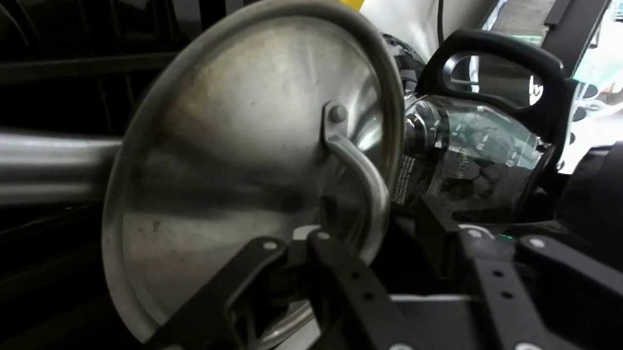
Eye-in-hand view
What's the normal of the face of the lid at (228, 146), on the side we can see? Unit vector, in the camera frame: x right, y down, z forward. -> (0.65, 0.31, -0.69)
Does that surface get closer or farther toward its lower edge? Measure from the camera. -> farther
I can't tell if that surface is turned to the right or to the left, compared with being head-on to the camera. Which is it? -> to the right
